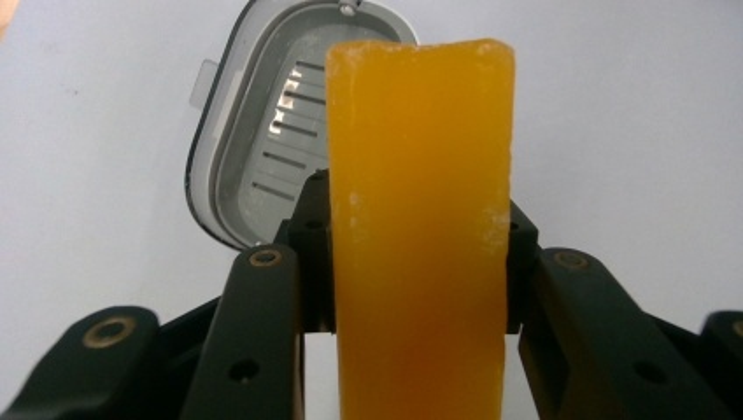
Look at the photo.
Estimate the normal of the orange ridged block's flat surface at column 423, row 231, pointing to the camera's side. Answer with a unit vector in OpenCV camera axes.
x=0.03, y=0.16, z=-0.99
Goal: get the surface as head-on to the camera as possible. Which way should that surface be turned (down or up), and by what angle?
Turn it up by 12 deg.
